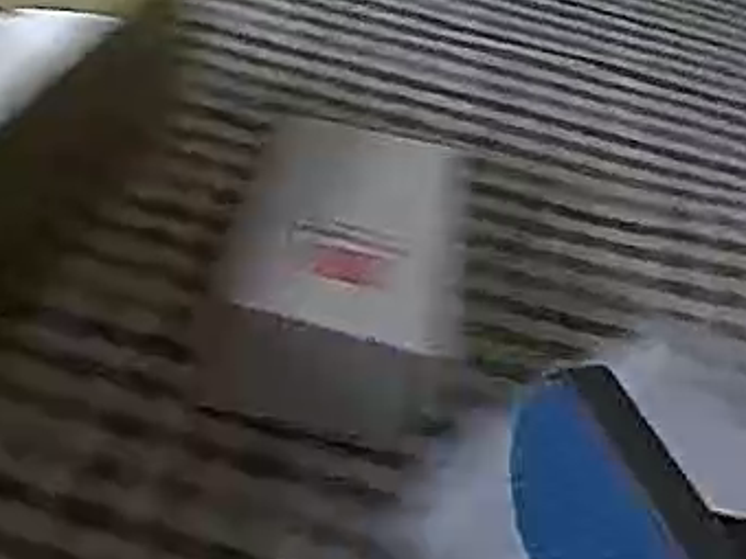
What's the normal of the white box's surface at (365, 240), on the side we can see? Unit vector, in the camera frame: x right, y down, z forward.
[0.27, -0.78, -0.57]
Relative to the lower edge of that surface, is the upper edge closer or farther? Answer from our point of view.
farther
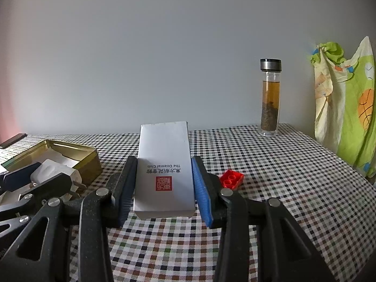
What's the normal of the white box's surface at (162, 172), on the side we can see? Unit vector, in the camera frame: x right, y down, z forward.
[0.03, -0.54, -0.84]
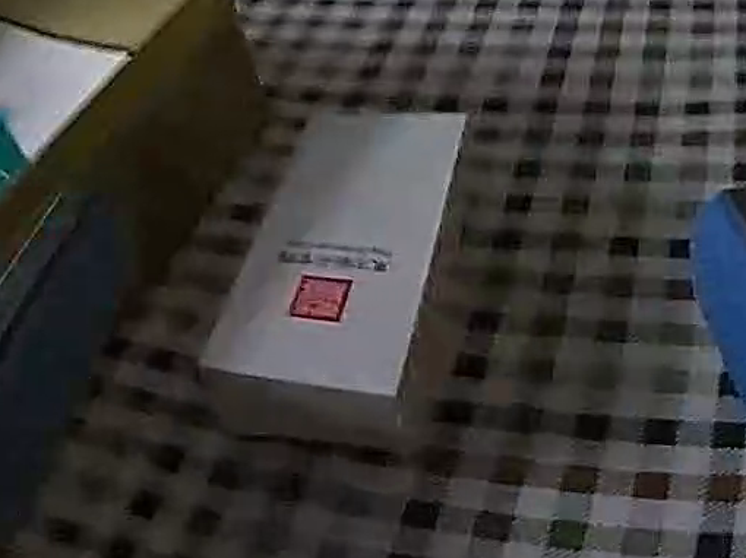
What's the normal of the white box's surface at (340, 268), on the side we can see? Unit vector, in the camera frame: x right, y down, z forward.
[-0.18, -0.61, -0.77]
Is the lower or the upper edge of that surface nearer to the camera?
the lower edge
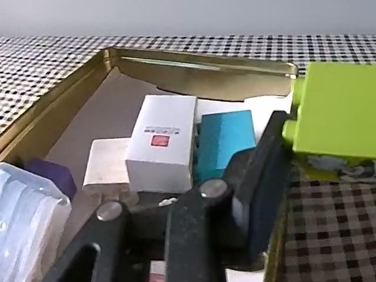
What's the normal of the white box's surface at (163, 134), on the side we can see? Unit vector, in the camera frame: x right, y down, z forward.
[-0.06, -0.78, -0.62]
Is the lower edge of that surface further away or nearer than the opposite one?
nearer
